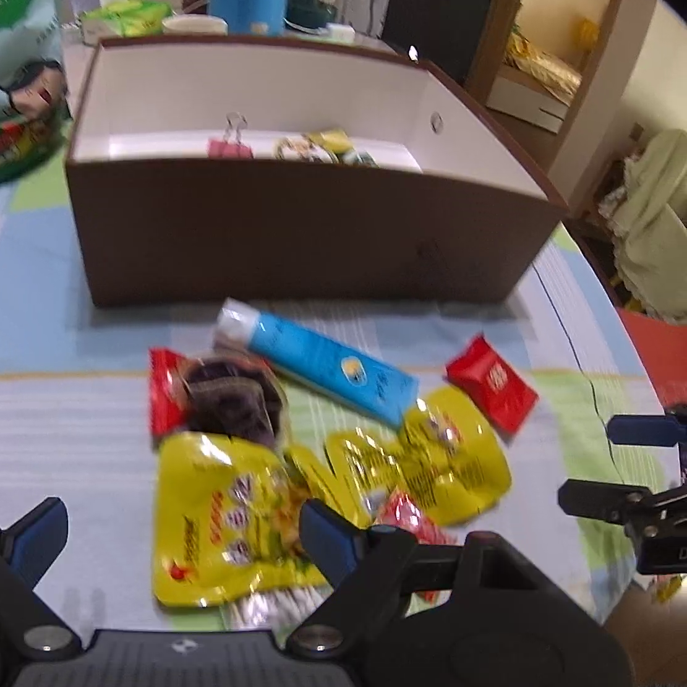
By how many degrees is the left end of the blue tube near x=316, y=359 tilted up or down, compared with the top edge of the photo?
27° up.
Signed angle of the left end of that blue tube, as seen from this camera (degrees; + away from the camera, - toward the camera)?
-13
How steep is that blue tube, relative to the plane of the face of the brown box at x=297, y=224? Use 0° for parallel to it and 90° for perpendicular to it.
26°.
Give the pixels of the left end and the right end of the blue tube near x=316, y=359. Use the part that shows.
x=220, y=313 and x=411, y=409
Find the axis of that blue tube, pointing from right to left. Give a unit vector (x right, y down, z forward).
x=-0.86, y=-0.44, z=-0.26
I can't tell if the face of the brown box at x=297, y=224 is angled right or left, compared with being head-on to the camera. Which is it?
Right.
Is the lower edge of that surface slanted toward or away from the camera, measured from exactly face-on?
Away.
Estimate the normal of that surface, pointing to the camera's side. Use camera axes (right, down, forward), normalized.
x=0.24, y=0.83, z=-0.51
